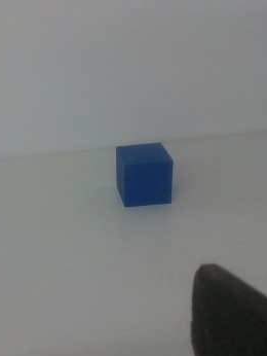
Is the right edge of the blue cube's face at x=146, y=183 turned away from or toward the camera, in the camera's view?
Away from the camera
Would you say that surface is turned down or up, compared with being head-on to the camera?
Down
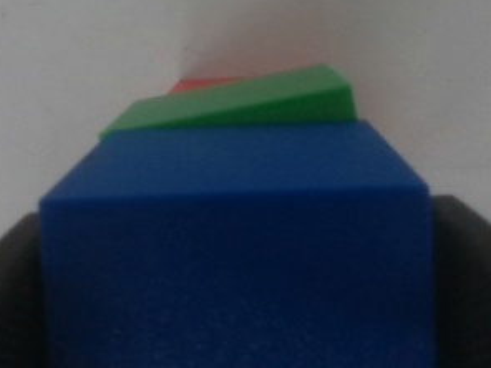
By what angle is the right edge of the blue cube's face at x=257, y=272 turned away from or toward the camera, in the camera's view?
5 degrees away from the camera
